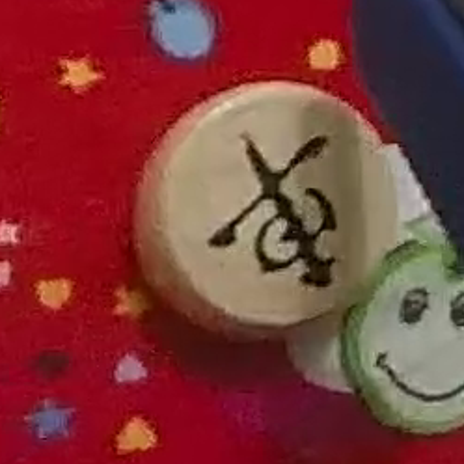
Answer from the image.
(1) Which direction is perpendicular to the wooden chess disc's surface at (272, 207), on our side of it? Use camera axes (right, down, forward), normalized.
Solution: [0.31, -0.10, -0.94]
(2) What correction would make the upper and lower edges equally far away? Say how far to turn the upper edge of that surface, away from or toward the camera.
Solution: Turn it 8° toward the camera.
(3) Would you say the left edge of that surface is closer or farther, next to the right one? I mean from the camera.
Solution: Closer.
